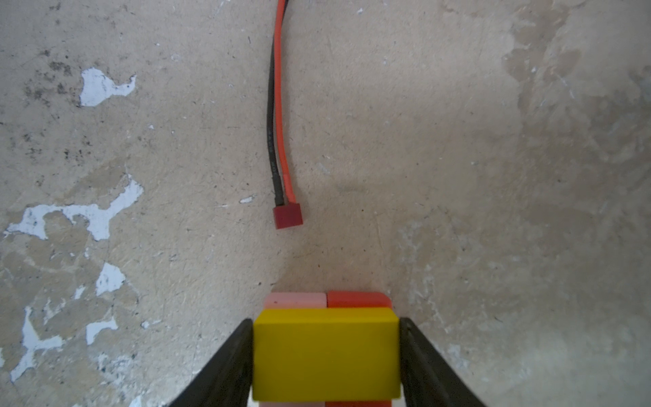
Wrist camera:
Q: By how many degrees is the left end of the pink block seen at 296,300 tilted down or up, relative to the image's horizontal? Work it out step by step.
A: Ends: left 264,300; right 327,300
Result: 0 deg
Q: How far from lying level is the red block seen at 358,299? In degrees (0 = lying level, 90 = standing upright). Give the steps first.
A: Ends: right 391,300; left 327,299
Axis, left to right (right, down, forward): [1.00, 0.03, 0.03]
Up: [0.03, -0.10, -0.99]
Result: 0 deg
